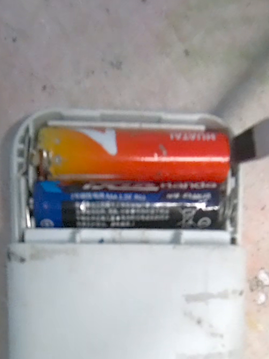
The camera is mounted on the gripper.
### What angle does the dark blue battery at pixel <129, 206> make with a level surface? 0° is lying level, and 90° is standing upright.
2°.

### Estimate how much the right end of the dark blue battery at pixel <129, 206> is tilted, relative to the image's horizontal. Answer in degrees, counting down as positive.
0

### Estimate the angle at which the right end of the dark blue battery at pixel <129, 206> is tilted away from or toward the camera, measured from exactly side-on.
Away by 5°.

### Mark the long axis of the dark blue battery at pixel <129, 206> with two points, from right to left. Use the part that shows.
<226, 205> and <32, 206>

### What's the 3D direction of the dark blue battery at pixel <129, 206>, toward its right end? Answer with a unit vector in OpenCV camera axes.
(1.00, 0.00, 0.10)

